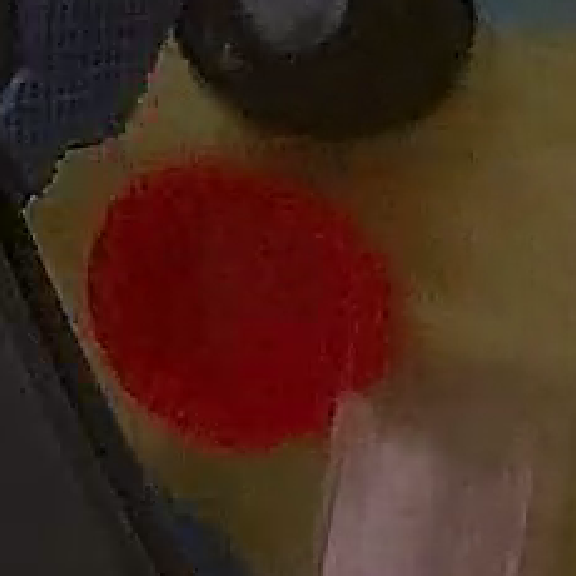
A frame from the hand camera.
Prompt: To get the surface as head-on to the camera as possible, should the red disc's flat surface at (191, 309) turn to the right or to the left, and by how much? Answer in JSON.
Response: {"turn": "right", "degrees": 25}

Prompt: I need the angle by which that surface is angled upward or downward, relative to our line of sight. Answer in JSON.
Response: {"direction": "down", "degrees": 11}

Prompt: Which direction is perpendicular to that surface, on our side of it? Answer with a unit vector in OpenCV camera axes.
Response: [-0.36, 0.16, -0.92]

